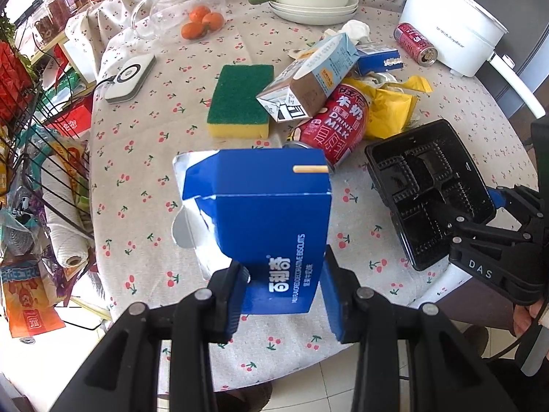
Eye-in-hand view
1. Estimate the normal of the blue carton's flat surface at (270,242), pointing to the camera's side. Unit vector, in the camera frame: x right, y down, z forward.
(0.02, 0.51, -0.86)
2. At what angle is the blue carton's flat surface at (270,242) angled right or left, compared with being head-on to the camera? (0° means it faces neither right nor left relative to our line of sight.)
1° right.
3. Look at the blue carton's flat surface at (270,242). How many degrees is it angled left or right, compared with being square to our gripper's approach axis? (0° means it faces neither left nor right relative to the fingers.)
3° right.
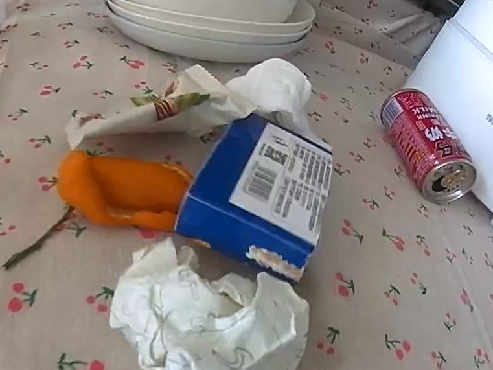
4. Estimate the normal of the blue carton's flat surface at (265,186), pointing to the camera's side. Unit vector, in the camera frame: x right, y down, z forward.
(0.38, -0.68, -0.62)
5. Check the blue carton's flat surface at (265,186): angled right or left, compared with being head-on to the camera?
Right.
